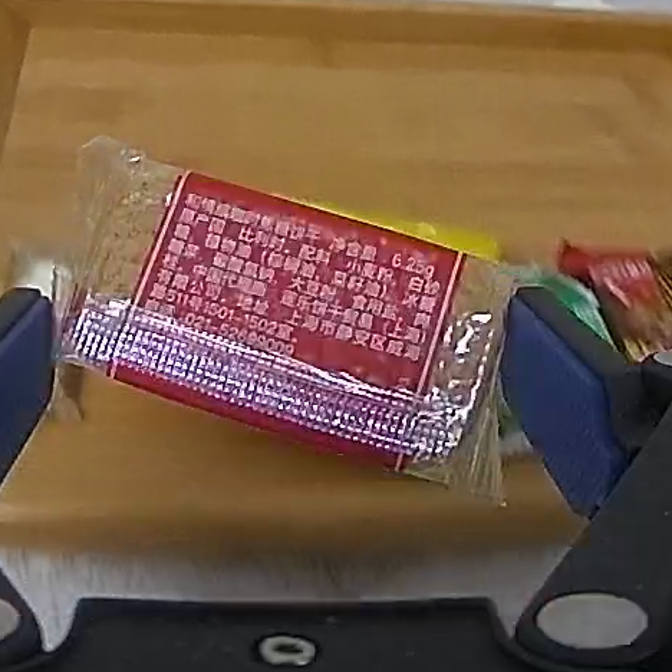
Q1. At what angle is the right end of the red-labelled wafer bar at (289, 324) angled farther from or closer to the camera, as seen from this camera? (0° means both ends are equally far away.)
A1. 8 deg closer to the camera

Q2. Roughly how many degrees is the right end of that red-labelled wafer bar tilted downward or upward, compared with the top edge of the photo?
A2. 20 deg downward

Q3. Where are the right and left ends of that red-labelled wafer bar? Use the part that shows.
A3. (533, 405) and (49, 232)

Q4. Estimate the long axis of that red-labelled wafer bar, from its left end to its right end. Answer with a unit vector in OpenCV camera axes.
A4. (0.94, 0.33, -0.08)

